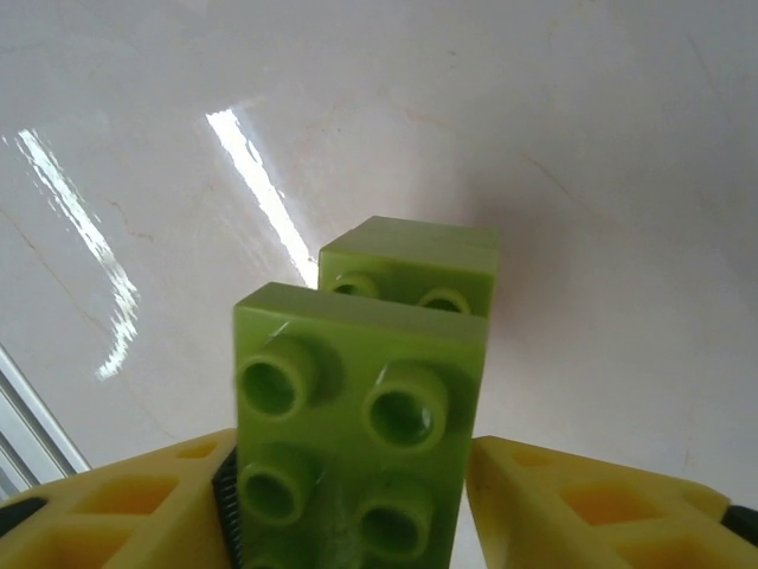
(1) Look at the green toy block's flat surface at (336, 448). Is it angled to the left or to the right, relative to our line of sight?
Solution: Left
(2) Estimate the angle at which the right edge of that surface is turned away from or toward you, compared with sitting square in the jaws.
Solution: 8 degrees toward
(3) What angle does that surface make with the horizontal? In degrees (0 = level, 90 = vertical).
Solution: 7 degrees
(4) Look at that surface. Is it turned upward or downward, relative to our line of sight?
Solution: Down
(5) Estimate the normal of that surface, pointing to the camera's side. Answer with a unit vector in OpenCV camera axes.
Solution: [-0.14, 0.24, -0.96]
